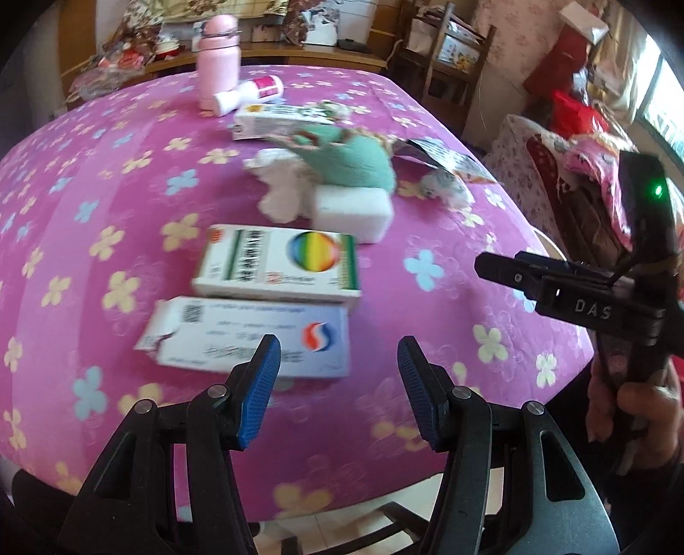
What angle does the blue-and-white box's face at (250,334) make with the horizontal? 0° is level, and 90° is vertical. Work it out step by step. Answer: Normal (right, down, forward): x=0.21, y=-0.52, z=-0.83
Up: x=0.19, y=-0.54, z=-0.82
Result: 1°
